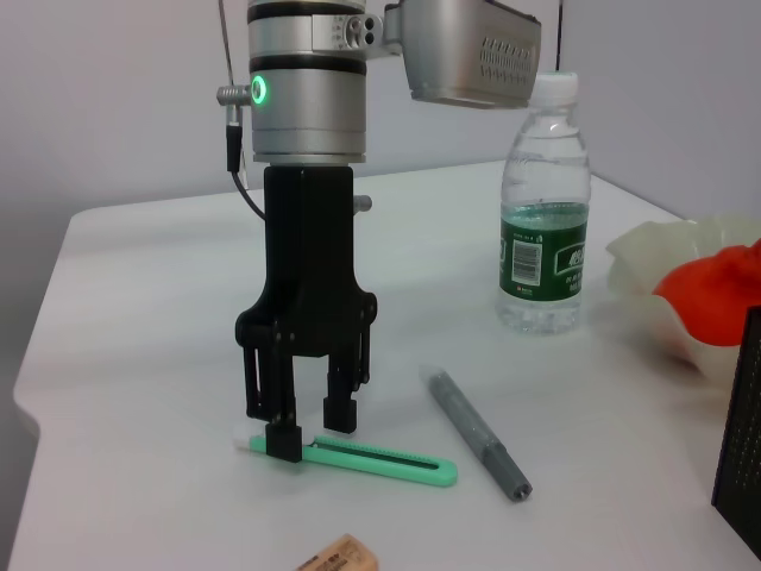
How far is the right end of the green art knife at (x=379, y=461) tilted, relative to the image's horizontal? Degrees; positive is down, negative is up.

11

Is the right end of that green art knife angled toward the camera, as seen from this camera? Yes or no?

yes

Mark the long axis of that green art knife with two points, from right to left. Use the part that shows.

(x=457, y=477) and (x=302, y=446)

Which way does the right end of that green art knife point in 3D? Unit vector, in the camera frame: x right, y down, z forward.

x=0.95, y=0.12, z=-0.29

